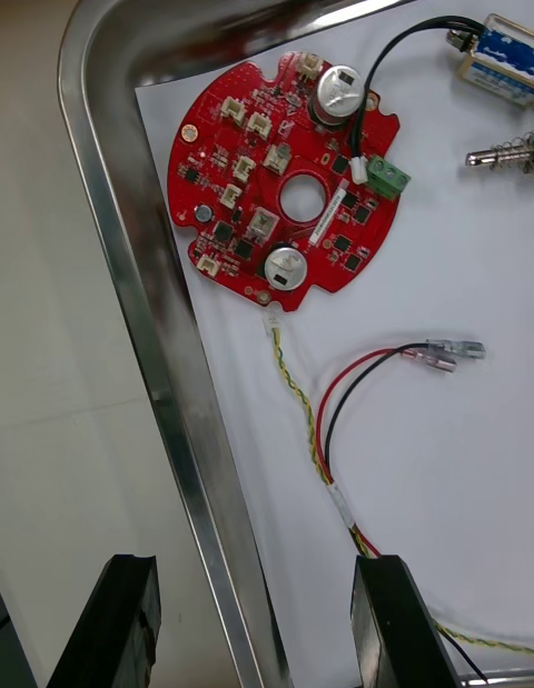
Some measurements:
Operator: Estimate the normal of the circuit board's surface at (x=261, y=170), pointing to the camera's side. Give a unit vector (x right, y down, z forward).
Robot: x=0.05, y=0.27, z=-0.96
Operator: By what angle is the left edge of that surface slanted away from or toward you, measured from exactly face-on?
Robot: Toward by 2°
